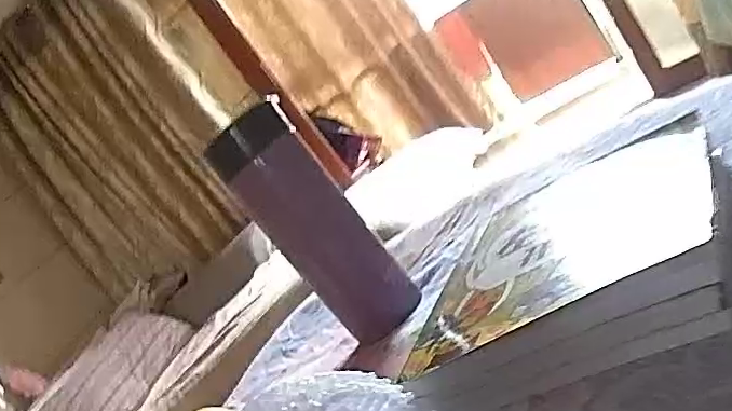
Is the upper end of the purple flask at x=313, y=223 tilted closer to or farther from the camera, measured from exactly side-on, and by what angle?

1° closer to the camera

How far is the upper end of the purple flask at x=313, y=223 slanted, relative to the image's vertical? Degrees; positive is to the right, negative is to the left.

-37

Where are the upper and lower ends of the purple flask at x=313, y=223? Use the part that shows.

x=235, y=118 and x=395, y=327

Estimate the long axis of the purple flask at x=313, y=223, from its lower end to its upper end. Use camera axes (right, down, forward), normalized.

x=-0.61, y=-0.79, z=-0.04

